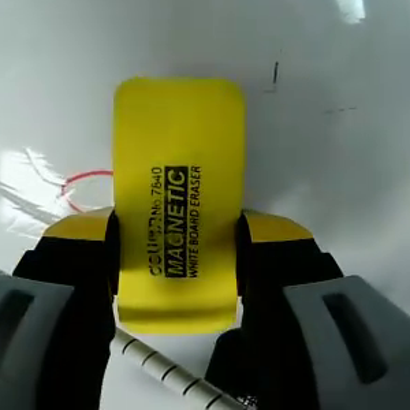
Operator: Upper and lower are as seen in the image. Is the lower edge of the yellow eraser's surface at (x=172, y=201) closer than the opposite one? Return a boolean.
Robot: false
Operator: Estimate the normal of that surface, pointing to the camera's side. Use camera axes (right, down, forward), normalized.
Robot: [0.11, 0.22, -0.97]
